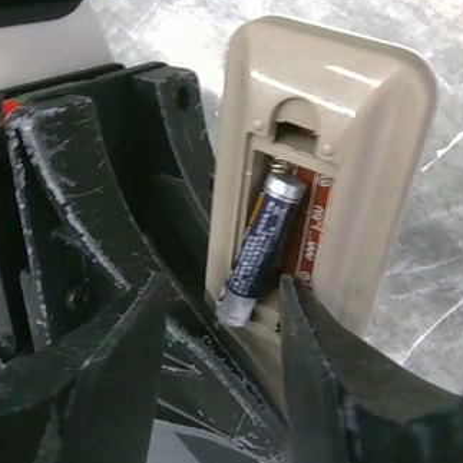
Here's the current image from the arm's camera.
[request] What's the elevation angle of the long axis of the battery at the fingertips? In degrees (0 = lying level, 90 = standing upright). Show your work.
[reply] Ends: upper (293,165); lower (229,326)
Axis, lower to upper (right, down, forward): x=0.28, y=-0.79, z=-0.55
Up: x=-0.35, y=0.18, z=-0.92
Result: 16°
